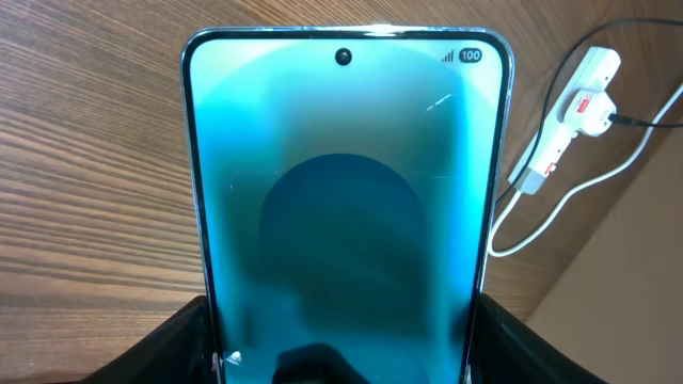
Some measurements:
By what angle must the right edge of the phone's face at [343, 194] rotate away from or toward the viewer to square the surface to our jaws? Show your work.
Normal (right, down, forward): x=0.01, y=0.24, z=-0.97
Line between the fingertips: x=1.00, y=0.01, z=0.00
Result: turn it toward the viewer by 1 degree

